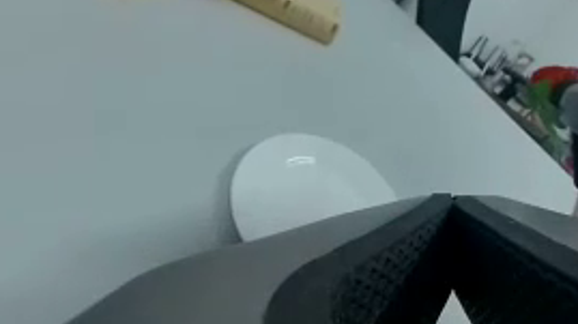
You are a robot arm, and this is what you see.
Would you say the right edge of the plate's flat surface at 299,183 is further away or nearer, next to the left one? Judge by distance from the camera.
further away
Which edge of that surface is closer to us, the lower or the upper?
the lower edge
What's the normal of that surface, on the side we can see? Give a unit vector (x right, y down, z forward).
(0.38, -0.55, -0.74)
